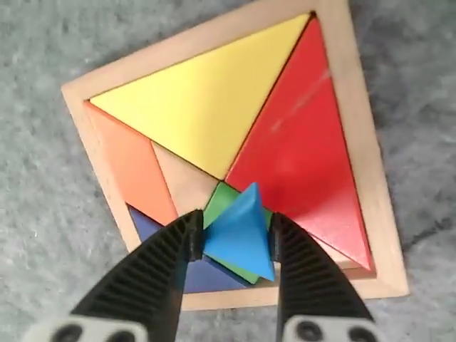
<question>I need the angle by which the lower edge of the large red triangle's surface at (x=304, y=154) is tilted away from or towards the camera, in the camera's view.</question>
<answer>18° away</answer>
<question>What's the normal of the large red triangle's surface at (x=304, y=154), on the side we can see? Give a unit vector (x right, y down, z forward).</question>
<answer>(-0.33, 0.35, -0.88)</answer>
